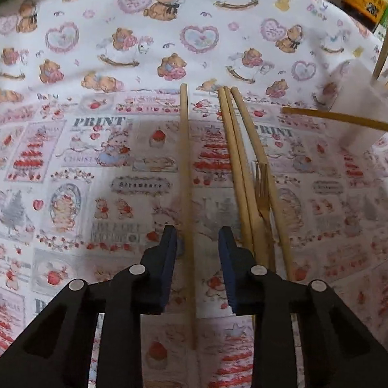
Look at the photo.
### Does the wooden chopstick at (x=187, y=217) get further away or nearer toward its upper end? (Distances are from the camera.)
Further away.

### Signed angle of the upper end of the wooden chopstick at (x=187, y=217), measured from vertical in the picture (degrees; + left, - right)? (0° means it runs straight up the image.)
2

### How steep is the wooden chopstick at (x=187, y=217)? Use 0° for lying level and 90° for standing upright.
1 deg.

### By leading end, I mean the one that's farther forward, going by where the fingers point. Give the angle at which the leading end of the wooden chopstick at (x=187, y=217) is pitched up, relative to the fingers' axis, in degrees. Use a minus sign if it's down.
45

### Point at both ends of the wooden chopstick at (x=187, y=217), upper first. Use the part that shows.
(x=183, y=83) and (x=194, y=349)

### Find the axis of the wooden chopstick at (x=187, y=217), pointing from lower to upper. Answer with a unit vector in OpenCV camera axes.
(-0.05, -0.90, 0.43)

